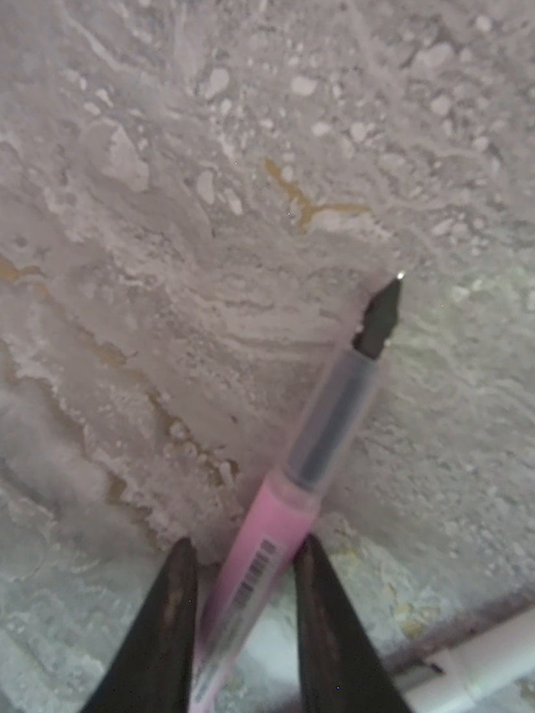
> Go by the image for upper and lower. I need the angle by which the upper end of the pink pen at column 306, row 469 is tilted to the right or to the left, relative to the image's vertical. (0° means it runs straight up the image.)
To the right by 27 degrees.
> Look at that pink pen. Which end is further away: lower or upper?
The lower end.
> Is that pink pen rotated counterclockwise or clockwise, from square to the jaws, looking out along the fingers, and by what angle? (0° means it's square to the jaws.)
Clockwise by 28 degrees.
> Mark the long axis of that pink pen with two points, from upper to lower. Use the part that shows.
column 404, row 275 and column 185, row 708
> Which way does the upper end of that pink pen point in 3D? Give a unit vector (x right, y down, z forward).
[0.45, -0.88, -0.17]
